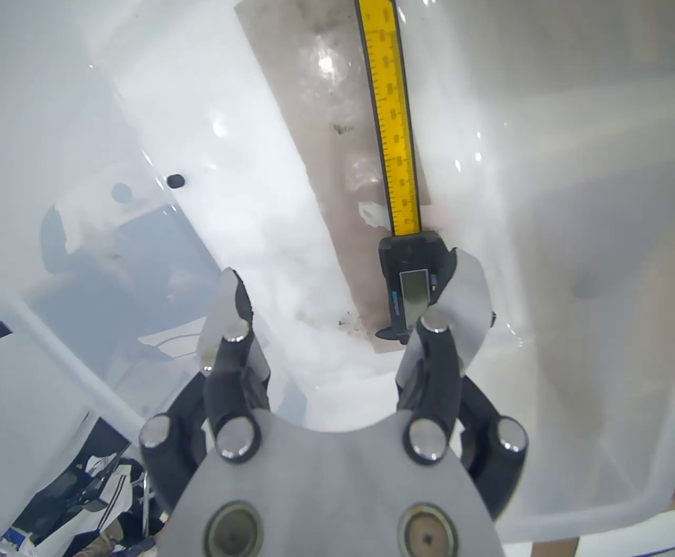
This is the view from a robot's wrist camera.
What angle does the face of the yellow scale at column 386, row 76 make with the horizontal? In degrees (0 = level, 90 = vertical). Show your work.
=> Normal (right, down, forward): [-0.08, 0.43, -0.90]
Up: [-0.15, 0.50, -0.85]
Result: 6°.
